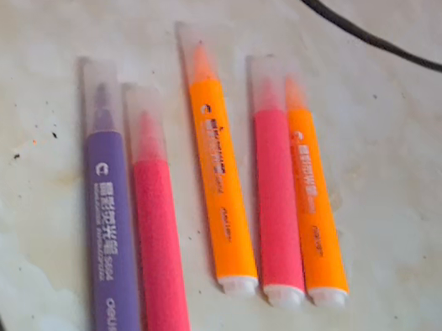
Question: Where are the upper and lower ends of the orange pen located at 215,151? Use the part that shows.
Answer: 192,22 and 240,295

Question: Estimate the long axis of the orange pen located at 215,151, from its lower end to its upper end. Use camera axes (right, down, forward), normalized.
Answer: x=-0.11, y=-0.89, z=0.43

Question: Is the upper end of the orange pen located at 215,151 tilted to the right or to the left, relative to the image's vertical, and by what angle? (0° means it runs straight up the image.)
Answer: 10° left

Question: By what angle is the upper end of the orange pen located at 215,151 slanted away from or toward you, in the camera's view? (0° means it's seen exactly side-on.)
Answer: 28° away

